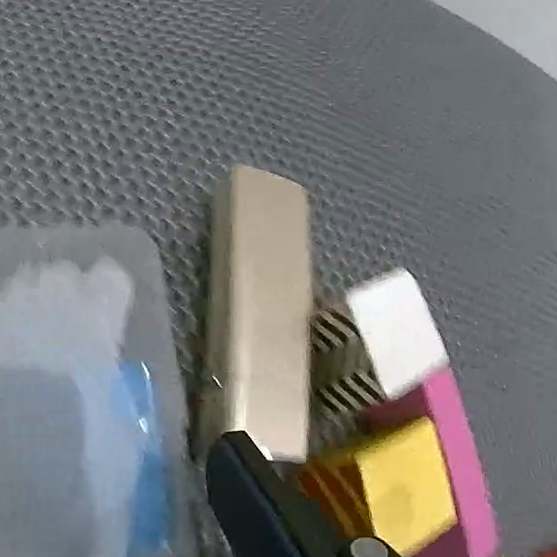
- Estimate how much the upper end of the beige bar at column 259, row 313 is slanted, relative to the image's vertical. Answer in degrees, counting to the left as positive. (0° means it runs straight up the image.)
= -1
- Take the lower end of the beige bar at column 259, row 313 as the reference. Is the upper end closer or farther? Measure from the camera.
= Farther
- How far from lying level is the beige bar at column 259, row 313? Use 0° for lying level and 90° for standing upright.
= 0°
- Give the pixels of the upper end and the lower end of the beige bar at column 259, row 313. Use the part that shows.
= column 256, row 164 and column 250, row 461
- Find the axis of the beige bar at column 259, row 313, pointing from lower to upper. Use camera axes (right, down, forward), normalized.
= x=-0.01, y=-0.91, z=0.42
